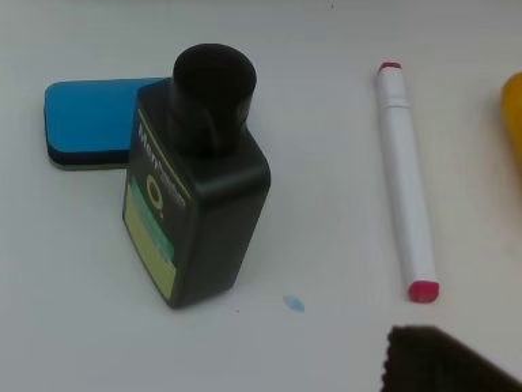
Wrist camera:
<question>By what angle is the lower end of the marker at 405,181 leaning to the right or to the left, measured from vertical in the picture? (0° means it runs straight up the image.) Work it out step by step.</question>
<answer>Ends: lower 425,302; upper 387,62
Result: Right by 9 deg</answer>
